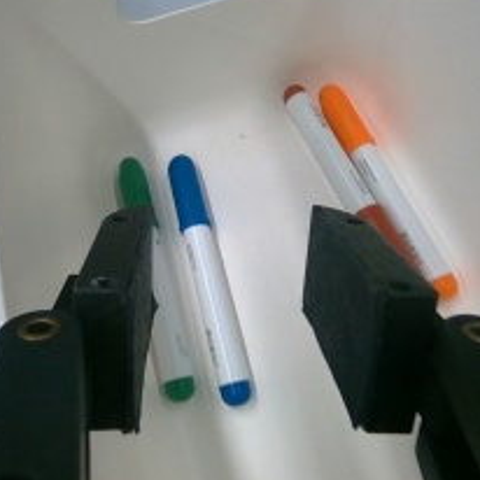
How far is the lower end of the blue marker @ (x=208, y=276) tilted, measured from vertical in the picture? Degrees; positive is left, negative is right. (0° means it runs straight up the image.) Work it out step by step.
Ends: lower (x=240, y=405); upper (x=178, y=155)
Result: -14
